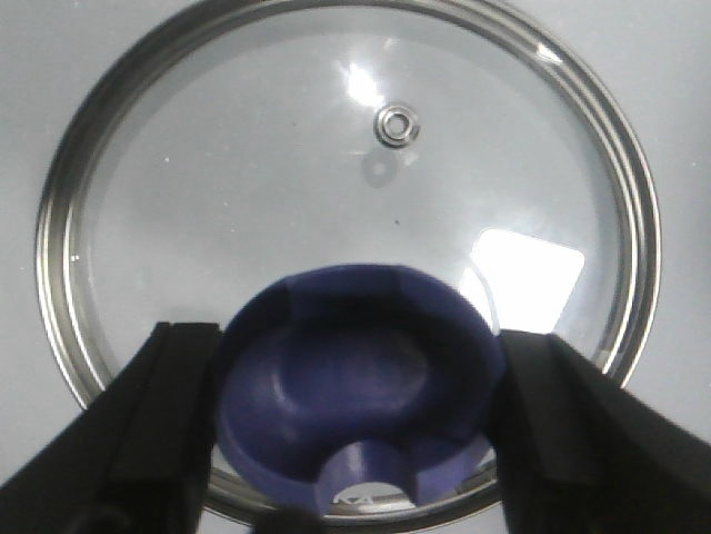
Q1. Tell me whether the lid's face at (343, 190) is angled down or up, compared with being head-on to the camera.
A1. Down.

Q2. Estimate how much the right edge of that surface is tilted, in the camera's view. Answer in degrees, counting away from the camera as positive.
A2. 0

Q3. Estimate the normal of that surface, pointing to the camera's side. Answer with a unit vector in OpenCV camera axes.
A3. [0.03, 0.38, -0.93]

